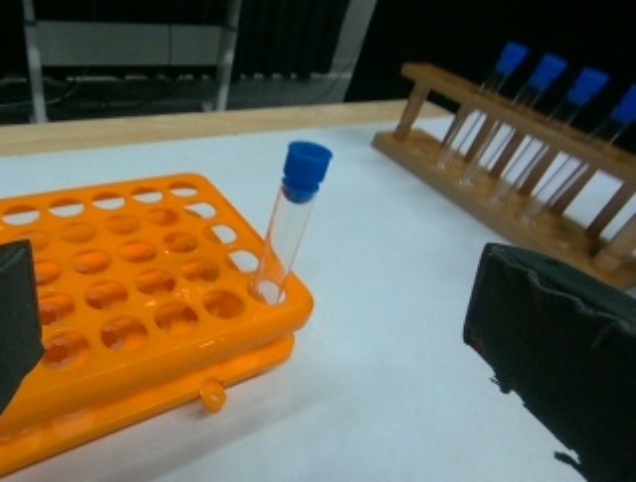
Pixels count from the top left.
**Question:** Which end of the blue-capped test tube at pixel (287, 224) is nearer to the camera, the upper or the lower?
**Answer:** upper

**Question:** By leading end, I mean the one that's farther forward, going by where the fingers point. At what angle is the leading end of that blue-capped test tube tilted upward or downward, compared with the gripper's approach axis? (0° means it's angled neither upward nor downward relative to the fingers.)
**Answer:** down by 68 degrees

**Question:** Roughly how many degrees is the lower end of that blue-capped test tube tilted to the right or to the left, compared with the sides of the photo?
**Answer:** left by 18 degrees

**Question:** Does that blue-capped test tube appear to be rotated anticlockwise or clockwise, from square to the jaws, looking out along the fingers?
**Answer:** clockwise

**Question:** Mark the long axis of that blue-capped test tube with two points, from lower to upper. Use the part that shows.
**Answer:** (262, 301) and (313, 143)

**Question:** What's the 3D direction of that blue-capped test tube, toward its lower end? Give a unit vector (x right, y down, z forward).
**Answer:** [-0.29, 0.76, 0.58]

